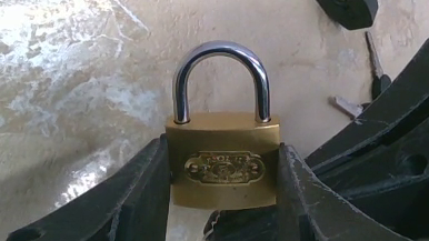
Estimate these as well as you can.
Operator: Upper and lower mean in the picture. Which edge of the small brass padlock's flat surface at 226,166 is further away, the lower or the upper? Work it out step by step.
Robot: Normal (right, down, forward): [-0.09, 0.42, -0.90]
Result: Lower.
